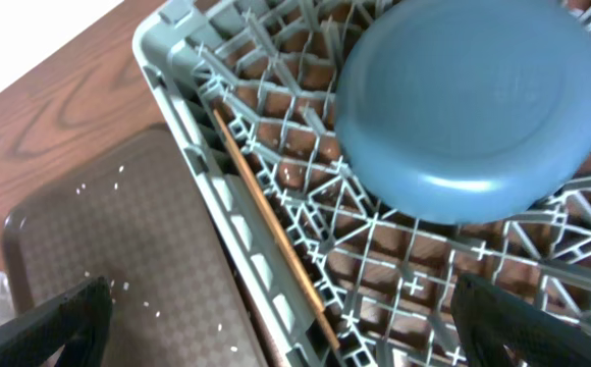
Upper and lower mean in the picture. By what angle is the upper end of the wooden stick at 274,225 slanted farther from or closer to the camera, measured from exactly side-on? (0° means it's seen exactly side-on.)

Farther from the camera by 9 deg

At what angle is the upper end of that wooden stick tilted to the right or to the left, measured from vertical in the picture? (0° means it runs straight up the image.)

To the left by 28 deg

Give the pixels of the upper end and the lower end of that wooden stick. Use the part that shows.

213,111 and 339,347

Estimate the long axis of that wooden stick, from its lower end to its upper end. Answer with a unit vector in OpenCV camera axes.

(-0.48, -0.85, 0.22)

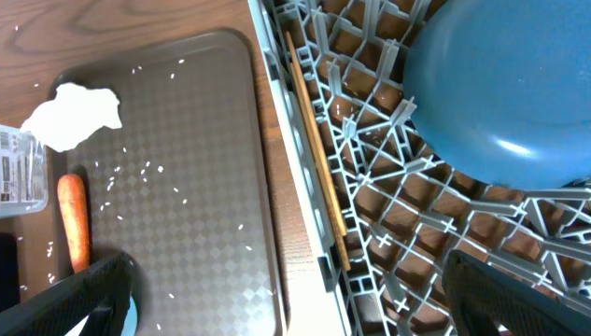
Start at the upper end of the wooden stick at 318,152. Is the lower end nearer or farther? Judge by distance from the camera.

Nearer

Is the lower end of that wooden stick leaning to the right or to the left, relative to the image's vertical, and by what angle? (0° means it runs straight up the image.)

To the right by 15 deg

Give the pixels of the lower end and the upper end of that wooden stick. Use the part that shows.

349,269 and 285,32

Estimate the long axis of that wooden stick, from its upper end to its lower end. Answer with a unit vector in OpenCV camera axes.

(0.25, 0.96, -0.13)

